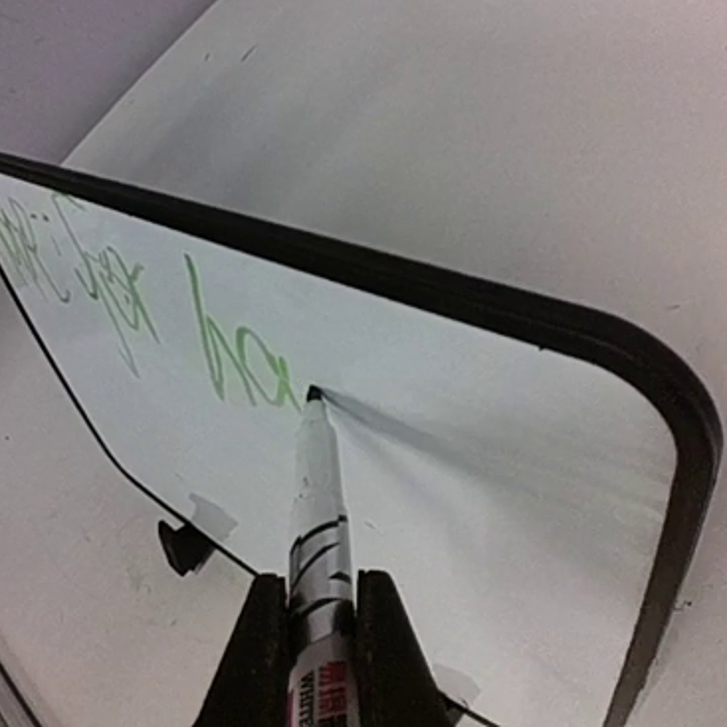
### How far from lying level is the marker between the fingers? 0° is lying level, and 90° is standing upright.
28 degrees

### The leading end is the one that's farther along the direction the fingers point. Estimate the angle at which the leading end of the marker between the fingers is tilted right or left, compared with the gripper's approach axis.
1 degree left

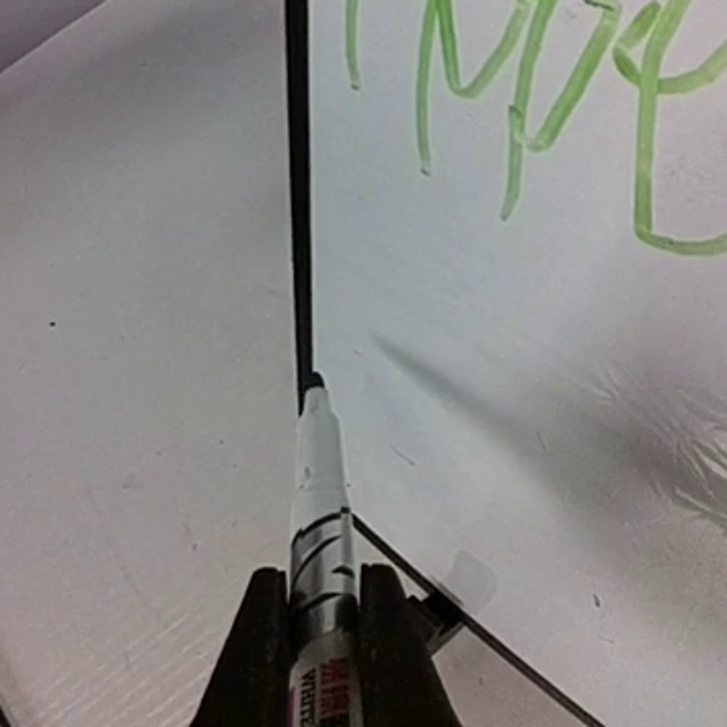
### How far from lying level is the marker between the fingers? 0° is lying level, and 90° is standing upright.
26 degrees

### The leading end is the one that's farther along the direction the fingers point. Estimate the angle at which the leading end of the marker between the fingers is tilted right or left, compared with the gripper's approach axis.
1 degree left

